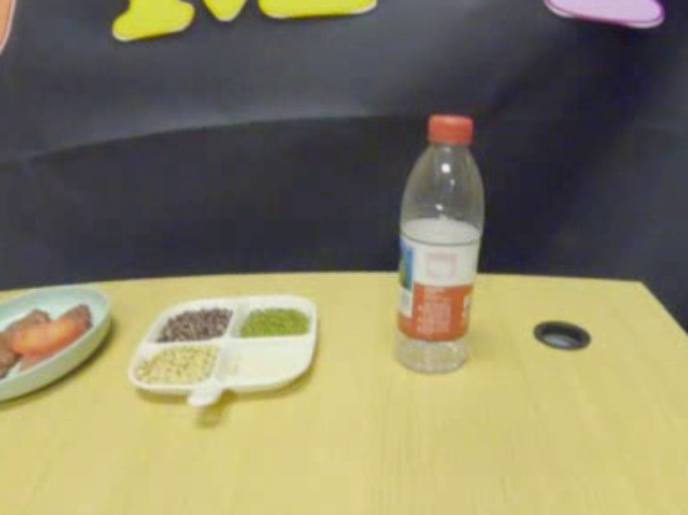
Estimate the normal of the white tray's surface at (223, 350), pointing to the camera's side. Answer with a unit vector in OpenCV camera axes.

x=-0.01, y=-0.93, z=-0.36

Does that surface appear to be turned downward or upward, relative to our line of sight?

Up.

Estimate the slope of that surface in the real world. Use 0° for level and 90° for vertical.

2°.

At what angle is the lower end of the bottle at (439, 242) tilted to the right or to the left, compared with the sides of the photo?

4° left.

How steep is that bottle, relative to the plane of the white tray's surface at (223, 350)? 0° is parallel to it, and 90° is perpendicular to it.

84°.

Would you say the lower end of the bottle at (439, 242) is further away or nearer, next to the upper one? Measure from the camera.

Further away.

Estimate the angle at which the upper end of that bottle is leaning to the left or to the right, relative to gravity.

0°.

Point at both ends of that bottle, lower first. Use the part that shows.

(430, 372) and (449, 115)

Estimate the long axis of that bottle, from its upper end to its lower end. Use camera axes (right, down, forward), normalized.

x=0.01, y=0.97, z=0.26

